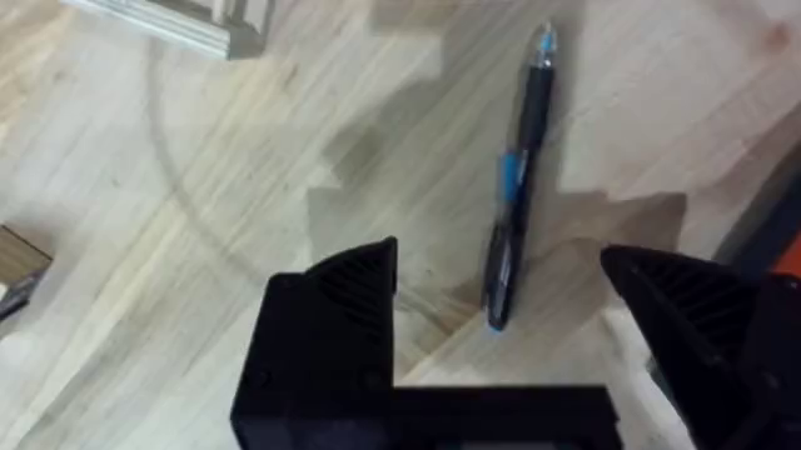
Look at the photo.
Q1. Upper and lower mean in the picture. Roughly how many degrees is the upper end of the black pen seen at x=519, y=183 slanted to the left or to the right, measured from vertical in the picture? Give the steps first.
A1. Ends: upper x=551, y=23; lower x=490, y=327
Result: Right by 11 degrees

